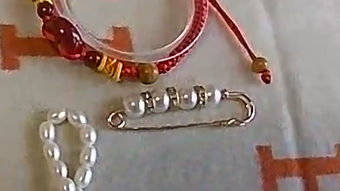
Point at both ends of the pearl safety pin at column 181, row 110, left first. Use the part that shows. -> column 106, row 114 and column 255, row 106
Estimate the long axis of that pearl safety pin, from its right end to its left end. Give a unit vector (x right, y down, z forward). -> x=-0.92, y=0.04, z=-0.40
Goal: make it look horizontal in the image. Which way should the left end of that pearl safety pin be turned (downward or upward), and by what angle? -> Turn it up by 3°.
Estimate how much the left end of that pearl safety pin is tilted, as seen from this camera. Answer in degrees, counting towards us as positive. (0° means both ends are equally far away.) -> 25
